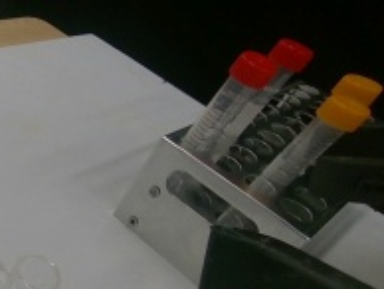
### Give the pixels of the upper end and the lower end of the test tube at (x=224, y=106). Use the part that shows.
(x=266, y=56) and (x=188, y=150)

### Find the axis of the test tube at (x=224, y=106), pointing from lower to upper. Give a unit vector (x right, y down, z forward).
x=0.50, y=-0.69, z=-0.52

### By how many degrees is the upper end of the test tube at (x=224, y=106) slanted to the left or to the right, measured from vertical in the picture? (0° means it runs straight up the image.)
right by 39°

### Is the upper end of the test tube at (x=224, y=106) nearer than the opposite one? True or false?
true

